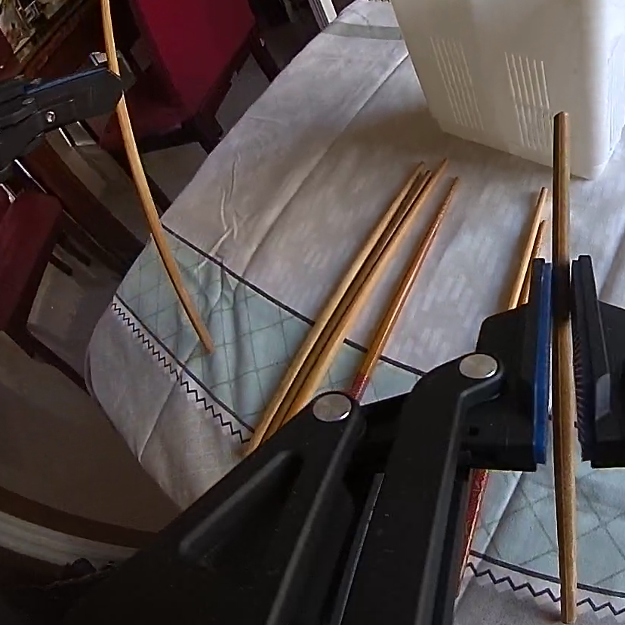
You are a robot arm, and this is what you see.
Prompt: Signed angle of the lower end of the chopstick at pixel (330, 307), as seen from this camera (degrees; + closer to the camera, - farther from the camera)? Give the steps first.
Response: Ends: lower (249, 453); upper (423, 165)
Axis, upper to lower (right, down, forward): x=-0.55, y=0.84, z=-0.07
Result: 7

